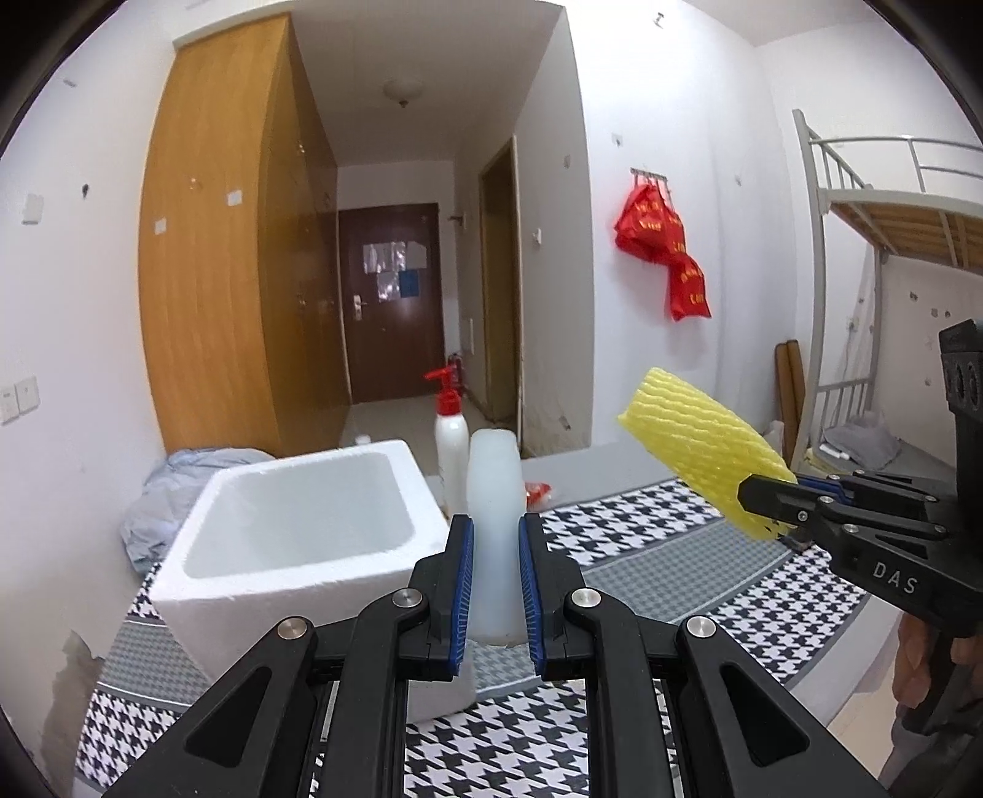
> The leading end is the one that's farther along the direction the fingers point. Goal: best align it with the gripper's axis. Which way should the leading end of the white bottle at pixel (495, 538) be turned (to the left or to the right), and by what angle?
0°
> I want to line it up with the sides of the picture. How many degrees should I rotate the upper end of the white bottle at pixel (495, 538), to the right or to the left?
turn it to the right by 1°
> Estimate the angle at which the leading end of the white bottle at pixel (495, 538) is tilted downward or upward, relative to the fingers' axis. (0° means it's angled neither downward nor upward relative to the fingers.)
upward by 32°
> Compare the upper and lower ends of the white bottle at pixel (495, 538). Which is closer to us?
the lower end
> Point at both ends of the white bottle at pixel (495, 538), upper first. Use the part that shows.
(494, 429) and (497, 646)
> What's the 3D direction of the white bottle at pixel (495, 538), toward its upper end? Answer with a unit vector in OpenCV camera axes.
(-0.01, -0.68, 0.73)
